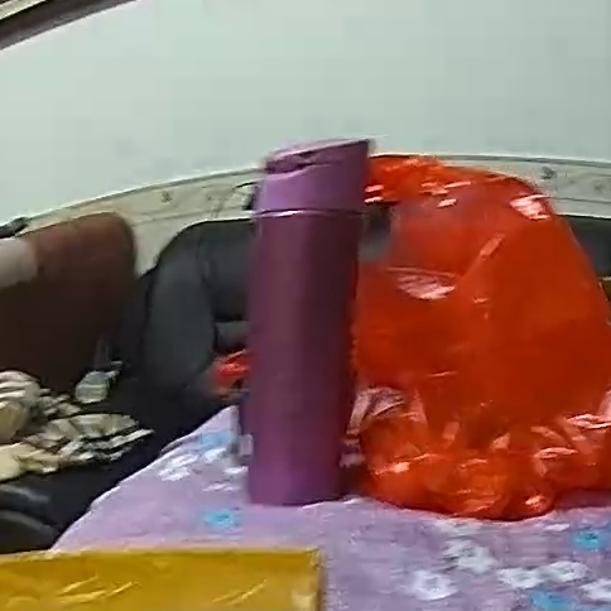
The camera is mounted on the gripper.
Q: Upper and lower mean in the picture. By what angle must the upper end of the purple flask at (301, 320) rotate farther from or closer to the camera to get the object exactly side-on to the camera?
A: turn it farther from the camera by 4 deg
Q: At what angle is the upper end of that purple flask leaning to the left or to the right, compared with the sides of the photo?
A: right by 4 deg
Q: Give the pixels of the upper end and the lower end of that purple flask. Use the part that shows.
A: (318, 140) and (295, 504)
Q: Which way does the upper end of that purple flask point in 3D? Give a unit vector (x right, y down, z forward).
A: x=0.02, y=-1.00, z=-0.04
